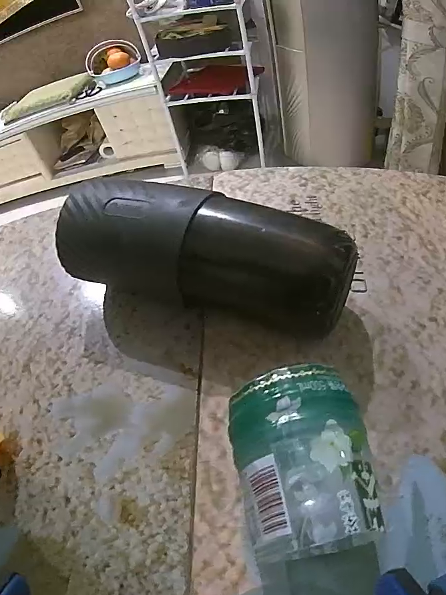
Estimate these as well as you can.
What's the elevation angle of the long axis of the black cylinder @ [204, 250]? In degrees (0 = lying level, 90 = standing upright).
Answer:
7 degrees
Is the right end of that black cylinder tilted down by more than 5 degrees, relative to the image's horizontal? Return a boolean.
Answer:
true
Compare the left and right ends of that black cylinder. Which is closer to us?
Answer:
right
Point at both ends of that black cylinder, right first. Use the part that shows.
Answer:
[348, 295] and [57, 223]
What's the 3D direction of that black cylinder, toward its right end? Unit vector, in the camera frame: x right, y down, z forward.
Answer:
[0.93, 0.28, -0.25]
